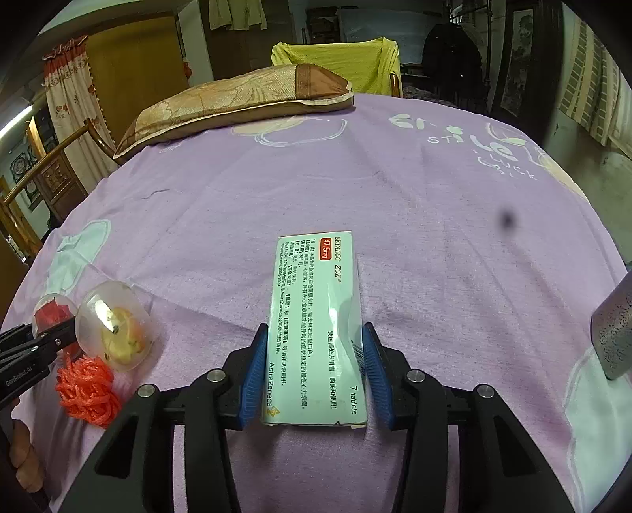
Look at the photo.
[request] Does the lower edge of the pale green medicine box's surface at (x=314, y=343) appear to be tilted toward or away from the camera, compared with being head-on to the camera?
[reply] toward the camera
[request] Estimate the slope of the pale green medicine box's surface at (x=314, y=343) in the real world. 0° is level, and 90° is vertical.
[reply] 6°
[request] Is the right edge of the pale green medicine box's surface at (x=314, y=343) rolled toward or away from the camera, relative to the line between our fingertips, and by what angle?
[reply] toward the camera by 7°
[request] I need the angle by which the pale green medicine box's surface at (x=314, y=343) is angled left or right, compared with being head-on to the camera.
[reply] left by 8°
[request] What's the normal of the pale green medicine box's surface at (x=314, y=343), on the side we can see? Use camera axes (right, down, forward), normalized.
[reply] (-0.13, -0.58, -0.80)
